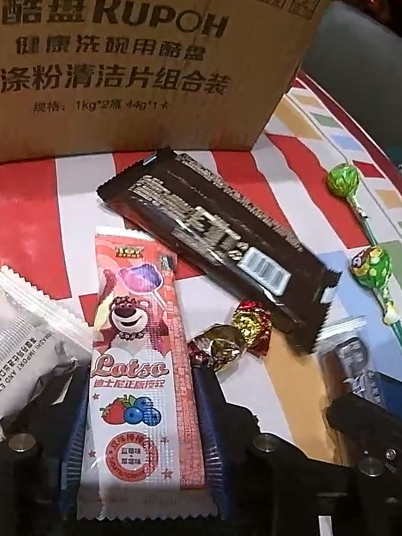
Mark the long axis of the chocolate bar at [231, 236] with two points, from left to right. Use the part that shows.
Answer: [117, 157] and [338, 323]
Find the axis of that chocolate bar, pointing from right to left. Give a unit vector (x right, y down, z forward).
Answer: x=-0.79, y=-0.60, z=0.06
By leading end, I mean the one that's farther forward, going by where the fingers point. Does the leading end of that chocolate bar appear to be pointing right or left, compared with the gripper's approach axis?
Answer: left
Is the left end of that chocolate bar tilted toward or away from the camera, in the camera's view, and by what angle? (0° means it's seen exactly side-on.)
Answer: away by 3 degrees
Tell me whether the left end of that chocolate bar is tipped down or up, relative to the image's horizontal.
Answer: up
